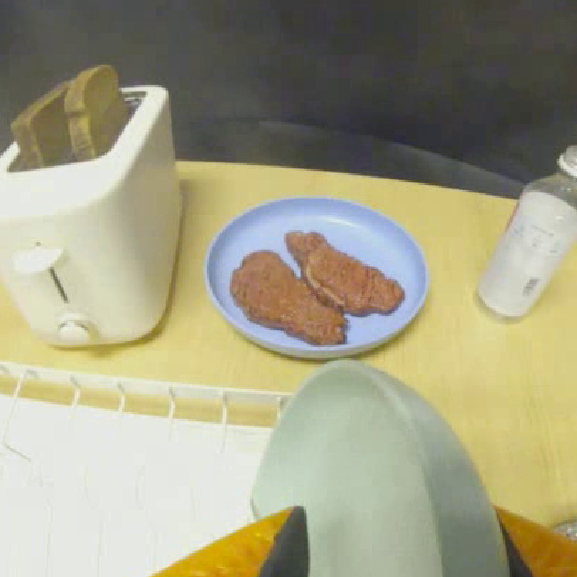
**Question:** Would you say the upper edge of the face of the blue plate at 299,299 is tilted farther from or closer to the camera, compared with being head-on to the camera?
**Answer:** farther

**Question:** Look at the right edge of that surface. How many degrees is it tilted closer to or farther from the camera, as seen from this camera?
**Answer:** 4 degrees farther

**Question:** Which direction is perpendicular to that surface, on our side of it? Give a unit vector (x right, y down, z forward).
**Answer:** (0.03, -0.70, -0.72)

